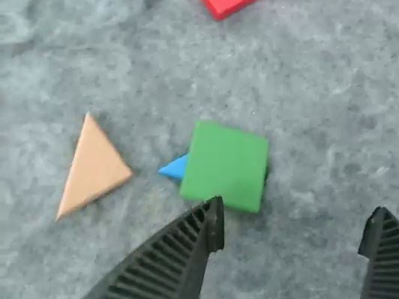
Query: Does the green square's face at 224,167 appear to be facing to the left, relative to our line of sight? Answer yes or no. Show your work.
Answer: Normal (right, down, forward): (0.10, -0.20, -0.97)
Result: No
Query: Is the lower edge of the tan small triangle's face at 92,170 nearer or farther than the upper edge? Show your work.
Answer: Normal (right, down, forward): (0.19, -0.25, -0.95)
Result: Nearer
